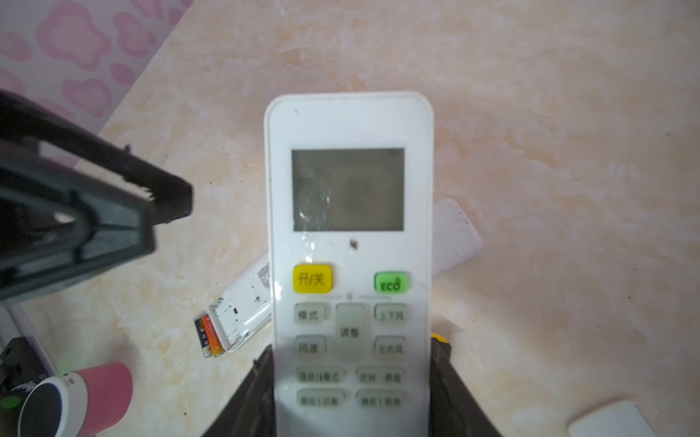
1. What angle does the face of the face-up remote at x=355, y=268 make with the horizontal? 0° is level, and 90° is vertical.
23 degrees
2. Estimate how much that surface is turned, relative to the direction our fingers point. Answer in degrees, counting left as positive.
2
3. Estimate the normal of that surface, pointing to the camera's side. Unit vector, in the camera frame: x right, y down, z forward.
[-0.01, 0.05, -1.00]
